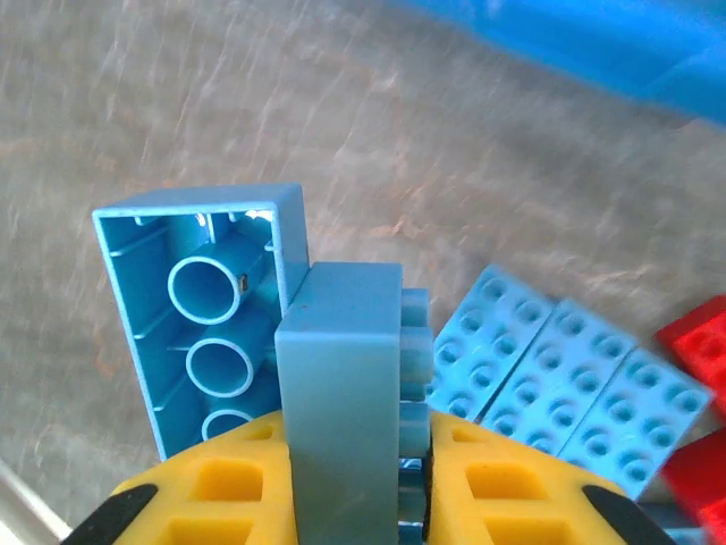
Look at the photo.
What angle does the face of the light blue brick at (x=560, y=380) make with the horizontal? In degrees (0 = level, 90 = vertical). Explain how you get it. Normal (right, down, forward): (-0.22, -0.01, -0.98)
Up: (-0.21, 0.00, -0.98)
Result: 1°
